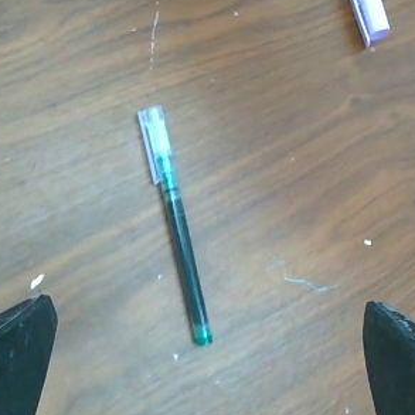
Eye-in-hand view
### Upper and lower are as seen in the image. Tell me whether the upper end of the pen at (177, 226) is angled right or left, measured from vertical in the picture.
left

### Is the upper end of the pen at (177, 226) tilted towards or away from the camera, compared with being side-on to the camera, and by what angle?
2° away from the camera

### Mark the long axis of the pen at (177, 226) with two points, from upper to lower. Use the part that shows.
(149, 107) and (205, 345)

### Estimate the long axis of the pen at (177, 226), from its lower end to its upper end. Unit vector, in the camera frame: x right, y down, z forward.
[-0.23, -0.97, 0.06]

